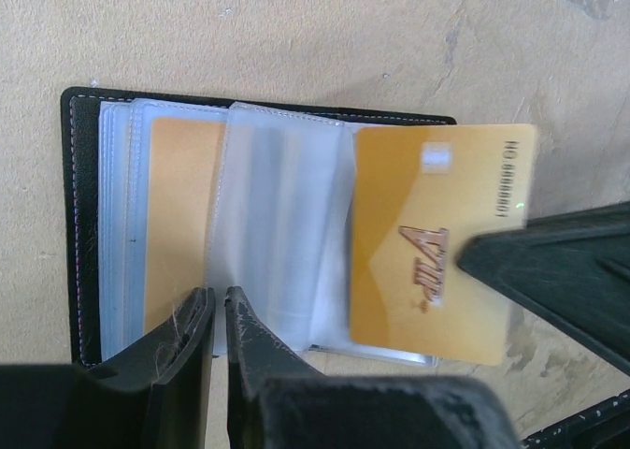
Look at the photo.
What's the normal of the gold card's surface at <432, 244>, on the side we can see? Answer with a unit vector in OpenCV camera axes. (-0.28, 0.20, -0.94)
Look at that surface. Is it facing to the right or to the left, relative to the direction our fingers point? to the left
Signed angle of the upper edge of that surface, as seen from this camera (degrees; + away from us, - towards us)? -14
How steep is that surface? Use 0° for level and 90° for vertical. 43°
